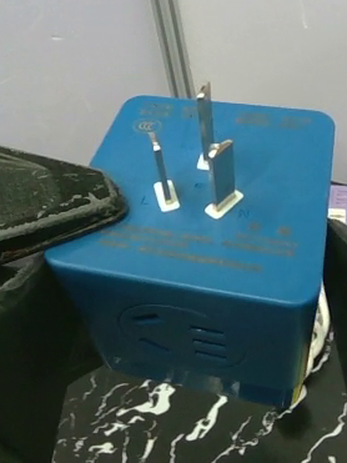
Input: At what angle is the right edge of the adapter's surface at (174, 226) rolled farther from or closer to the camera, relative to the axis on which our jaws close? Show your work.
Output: Normal (right, down, forward): (-0.13, -0.60, -0.79)
Line between the fingertips: (1.00, 0.00, -0.08)
Result: 4 degrees closer
